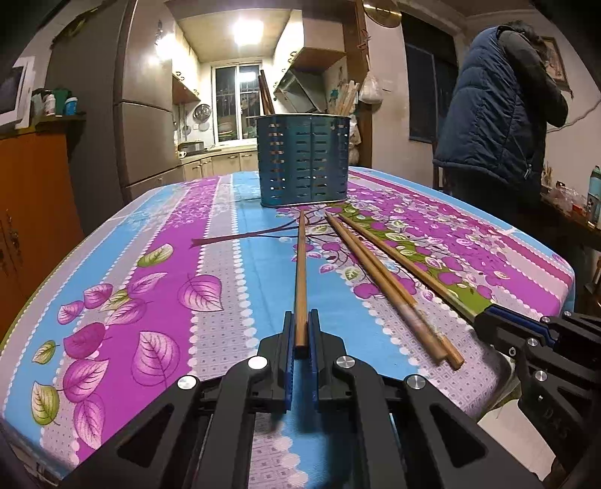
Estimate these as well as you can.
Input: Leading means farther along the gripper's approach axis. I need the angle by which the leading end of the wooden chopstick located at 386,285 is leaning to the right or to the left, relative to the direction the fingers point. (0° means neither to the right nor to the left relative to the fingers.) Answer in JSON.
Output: {"direction": "left", "degrees": 11}
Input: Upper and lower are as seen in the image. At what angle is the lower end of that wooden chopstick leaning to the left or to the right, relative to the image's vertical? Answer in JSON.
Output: {"direction": "right", "degrees": 38}
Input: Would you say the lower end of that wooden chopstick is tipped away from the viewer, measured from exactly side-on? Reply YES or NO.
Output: NO
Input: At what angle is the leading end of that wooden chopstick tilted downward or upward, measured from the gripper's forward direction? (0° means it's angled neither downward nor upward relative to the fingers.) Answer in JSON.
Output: {"direction": "up", "degrees": 15}
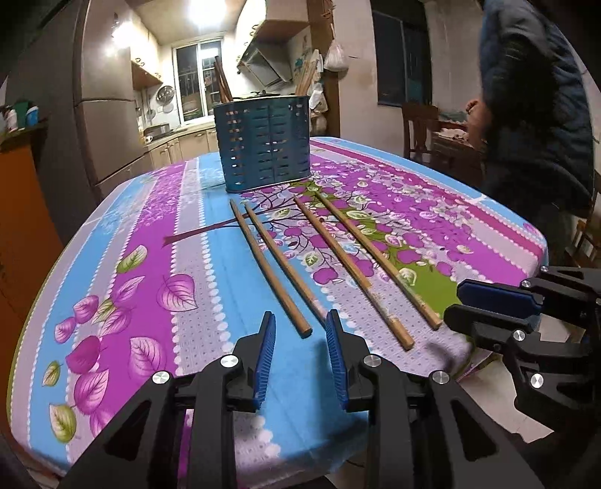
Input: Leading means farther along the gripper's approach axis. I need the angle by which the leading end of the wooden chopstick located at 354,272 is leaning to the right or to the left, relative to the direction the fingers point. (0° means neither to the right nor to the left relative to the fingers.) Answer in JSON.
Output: {"direction": "left", "degrees": 19}
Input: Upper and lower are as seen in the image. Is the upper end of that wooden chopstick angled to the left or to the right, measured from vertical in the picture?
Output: left
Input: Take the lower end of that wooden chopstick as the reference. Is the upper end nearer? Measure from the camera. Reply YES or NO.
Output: NO
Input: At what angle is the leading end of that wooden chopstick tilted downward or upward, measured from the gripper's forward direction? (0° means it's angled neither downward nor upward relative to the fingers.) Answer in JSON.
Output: {"direction": "up", "degrees": 21}
